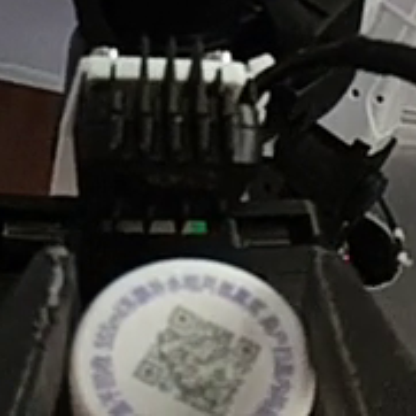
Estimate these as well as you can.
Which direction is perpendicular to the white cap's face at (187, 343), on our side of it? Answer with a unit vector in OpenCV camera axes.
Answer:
x=0.16, y=-0.27, z=-0.95
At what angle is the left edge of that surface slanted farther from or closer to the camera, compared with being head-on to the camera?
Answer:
8 deg closer
